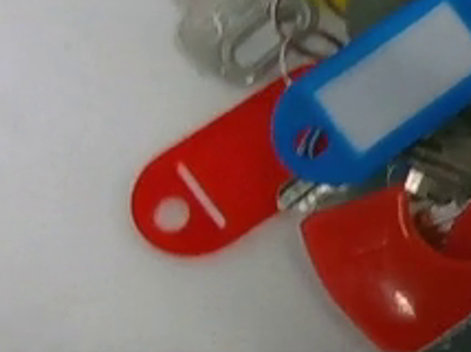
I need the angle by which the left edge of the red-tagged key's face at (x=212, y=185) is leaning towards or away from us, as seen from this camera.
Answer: 16 degrees away
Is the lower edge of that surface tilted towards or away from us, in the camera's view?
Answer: towards
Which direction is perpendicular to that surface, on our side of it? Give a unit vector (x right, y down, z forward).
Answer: [-0.24, -0.18, -0.95]
